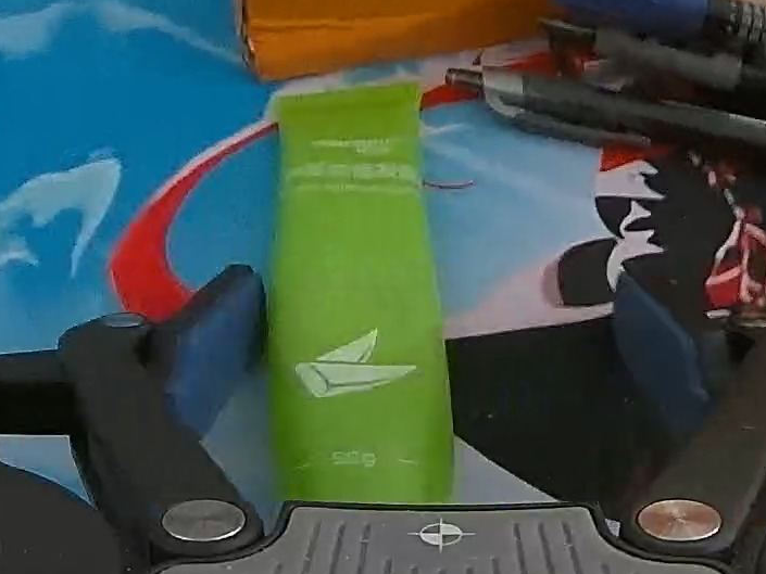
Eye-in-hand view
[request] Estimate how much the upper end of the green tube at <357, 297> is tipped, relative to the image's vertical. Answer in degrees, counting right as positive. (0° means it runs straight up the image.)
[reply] -2
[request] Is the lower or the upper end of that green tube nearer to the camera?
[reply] lower
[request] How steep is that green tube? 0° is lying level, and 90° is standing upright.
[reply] 8 degrees
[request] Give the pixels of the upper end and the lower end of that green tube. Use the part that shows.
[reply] <353, 85> and <366, 507>
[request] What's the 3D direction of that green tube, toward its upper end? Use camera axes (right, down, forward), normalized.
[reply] (-0.04, -0.71, 0.70)
